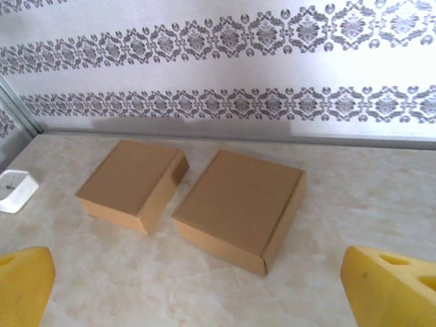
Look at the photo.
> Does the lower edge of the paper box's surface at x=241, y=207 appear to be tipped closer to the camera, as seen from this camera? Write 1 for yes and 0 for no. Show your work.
Normal (right, down, forward): (-0.20, -0.67, -0.72)
Result: 1
